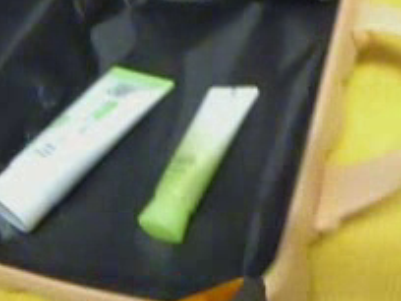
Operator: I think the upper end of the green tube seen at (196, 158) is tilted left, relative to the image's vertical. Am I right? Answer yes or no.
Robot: No.
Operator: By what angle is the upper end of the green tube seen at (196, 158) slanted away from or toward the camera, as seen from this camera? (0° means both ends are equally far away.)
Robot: Away from the camera by 30 degrees.
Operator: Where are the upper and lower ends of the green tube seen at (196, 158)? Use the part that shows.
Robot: (240, 80) and (154, 238)
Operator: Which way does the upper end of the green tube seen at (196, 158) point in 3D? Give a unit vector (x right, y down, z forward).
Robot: x=0.38, y=-0.77, z=0.51
